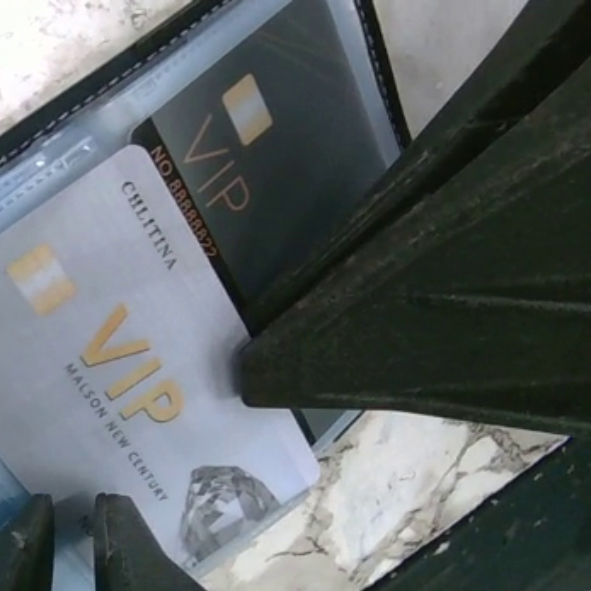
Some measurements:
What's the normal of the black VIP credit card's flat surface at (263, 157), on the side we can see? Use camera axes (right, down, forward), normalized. x=0.64, y=0.08, z=-0.76
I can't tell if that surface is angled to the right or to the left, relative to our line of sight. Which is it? Right
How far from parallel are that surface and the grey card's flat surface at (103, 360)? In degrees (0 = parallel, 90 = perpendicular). 8 degrees
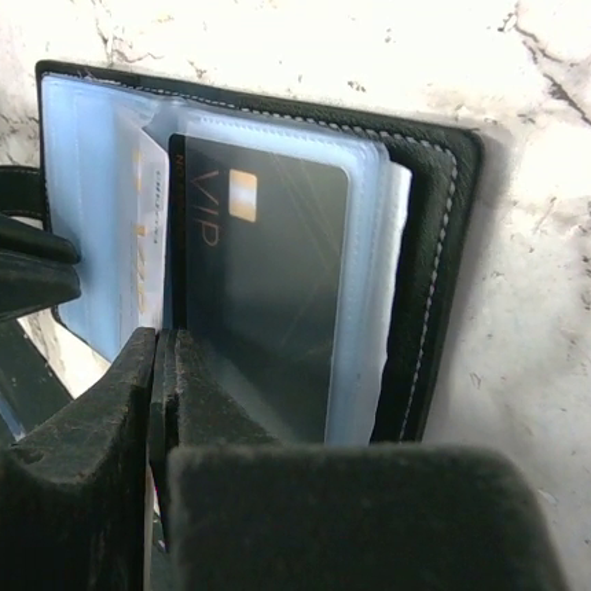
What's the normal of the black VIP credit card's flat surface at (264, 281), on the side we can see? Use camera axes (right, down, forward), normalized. x=-0.65, y=0.27, z=-0.71
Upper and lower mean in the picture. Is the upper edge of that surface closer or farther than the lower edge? Closer
